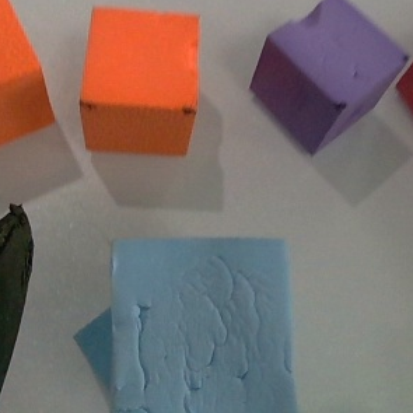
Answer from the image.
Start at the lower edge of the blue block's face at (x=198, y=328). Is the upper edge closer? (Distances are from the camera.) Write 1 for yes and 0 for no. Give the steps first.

Normal (right, down, forward): x=0.12, y=-0.36, z=-0.93
Result: 0

